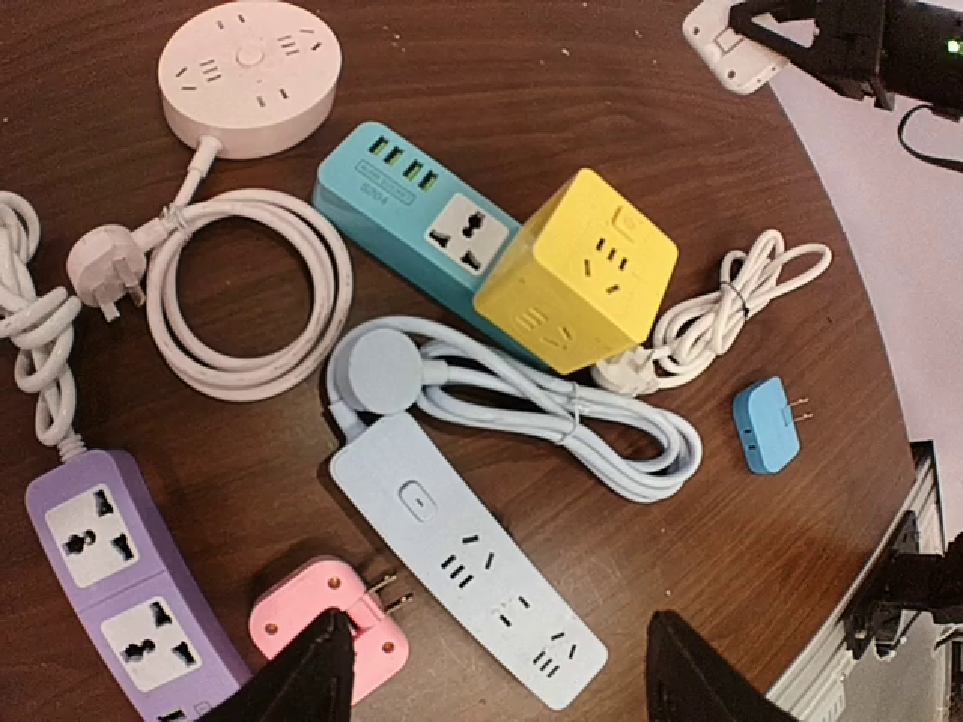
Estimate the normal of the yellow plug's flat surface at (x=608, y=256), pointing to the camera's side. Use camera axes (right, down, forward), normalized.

x=0.38, y=-0.22, z=-0.90

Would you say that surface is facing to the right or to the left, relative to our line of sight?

to the right

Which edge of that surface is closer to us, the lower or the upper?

the lower edge

